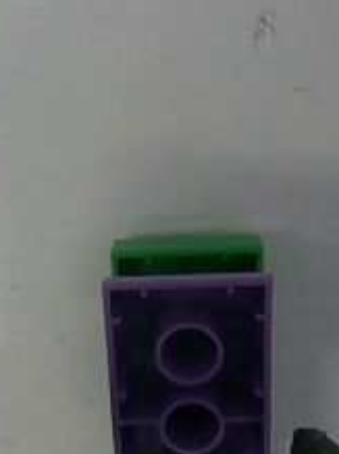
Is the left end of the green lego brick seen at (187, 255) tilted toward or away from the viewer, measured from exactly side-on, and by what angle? 3 deg away from the viewer.
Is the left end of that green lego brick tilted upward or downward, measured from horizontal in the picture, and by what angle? 2 deg downward.
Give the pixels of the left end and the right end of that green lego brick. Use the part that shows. (112, 257) and (263, 253)
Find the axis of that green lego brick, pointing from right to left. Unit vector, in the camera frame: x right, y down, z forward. [-1.00, 0.03, 0.07]
